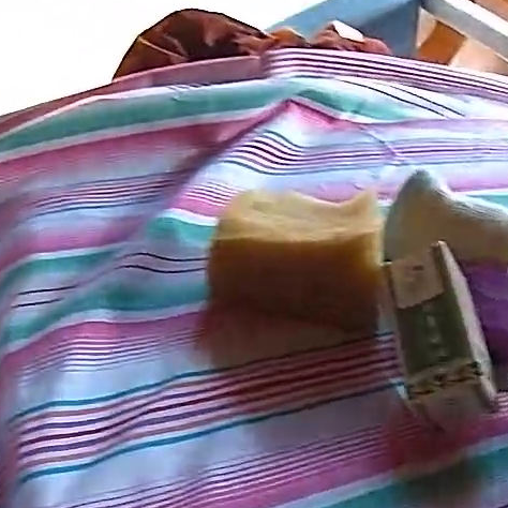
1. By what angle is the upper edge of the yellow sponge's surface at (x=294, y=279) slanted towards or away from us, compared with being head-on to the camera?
39° towards.
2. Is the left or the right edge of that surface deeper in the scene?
Left.
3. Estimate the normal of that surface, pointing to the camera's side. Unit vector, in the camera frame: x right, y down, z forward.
[-0.21, 0.59, -0.78]
